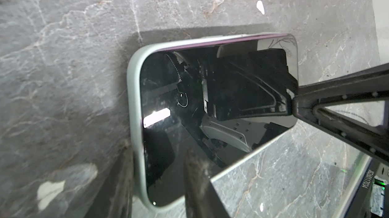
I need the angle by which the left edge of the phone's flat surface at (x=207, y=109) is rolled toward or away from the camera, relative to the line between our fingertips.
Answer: Toward by 31 degrees.
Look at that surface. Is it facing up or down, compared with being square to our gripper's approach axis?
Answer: Up.
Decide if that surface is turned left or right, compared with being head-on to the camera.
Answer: Right.
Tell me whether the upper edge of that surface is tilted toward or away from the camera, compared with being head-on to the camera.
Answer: Toward.
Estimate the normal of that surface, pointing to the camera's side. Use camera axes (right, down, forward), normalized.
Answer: (0.67, 0.19, -0.72)
